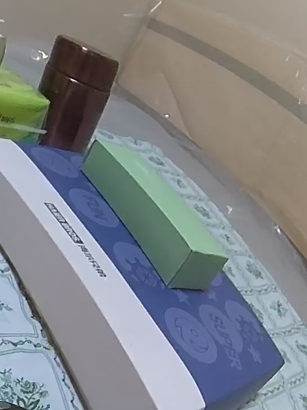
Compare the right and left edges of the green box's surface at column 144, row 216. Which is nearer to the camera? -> Right.
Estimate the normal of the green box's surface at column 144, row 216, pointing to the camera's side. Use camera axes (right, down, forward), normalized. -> [-0.61, -0.16, -0.78]
